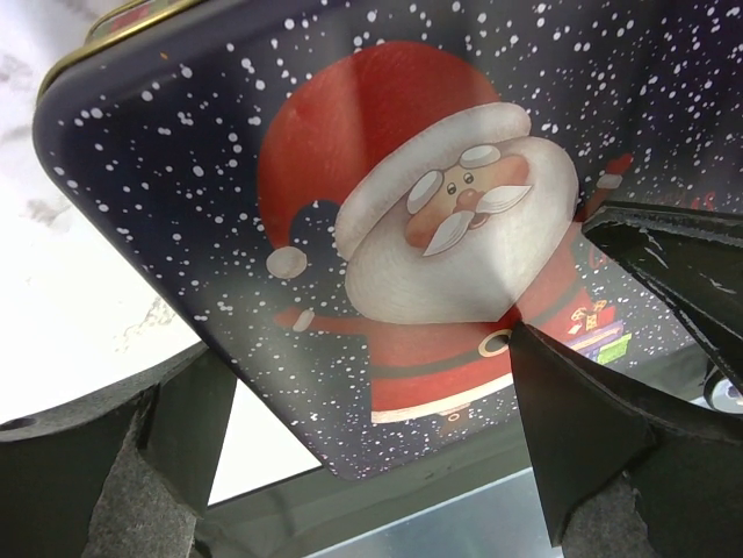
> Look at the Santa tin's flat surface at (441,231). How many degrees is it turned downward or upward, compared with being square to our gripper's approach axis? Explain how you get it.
Normal (right, down, forward): x=0.31, y=0.60, z=-0.74
Fingers: x=0.01, y=-0.77, z=0.64
Result: up by 10°
